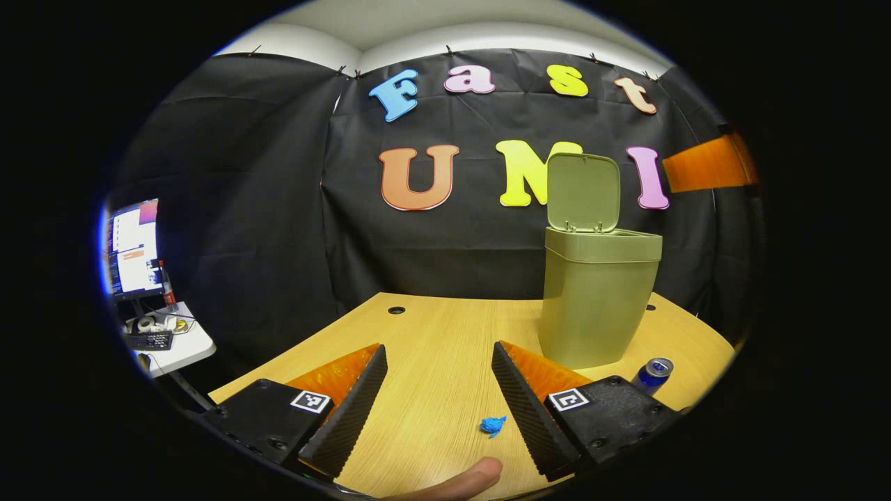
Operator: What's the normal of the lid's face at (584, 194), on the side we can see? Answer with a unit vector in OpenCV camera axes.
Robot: [-0.23, 0.21, -0.95]
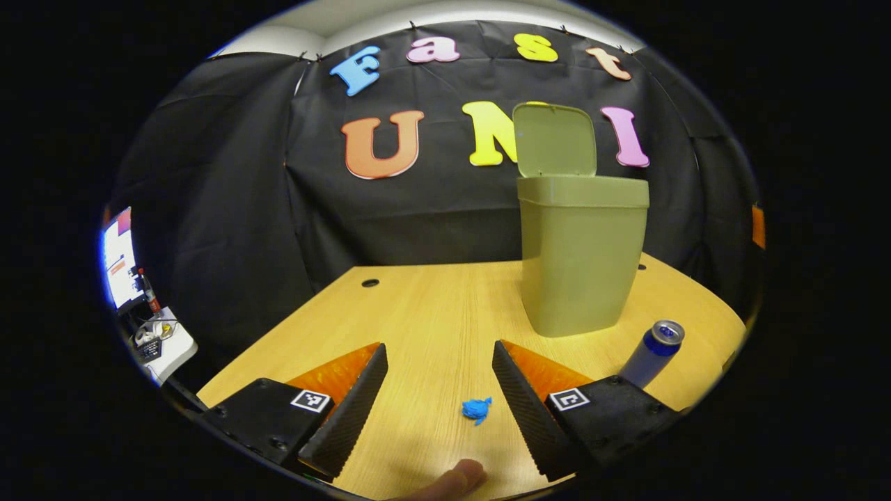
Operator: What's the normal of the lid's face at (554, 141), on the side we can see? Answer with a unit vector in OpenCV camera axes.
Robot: [-0.13, 0.35, -0.93]
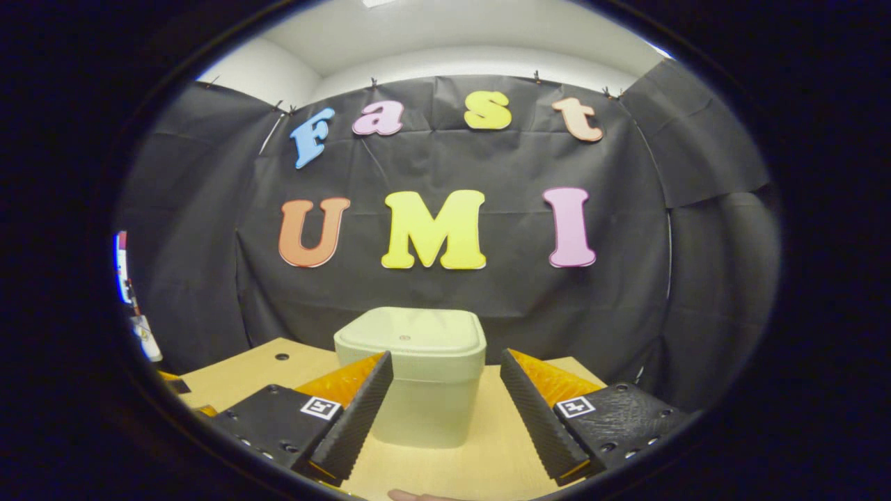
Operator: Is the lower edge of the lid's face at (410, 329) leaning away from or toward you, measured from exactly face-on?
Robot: toward
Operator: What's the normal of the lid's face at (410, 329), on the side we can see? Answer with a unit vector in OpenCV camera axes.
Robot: [0.02, -1.00, 0.03]
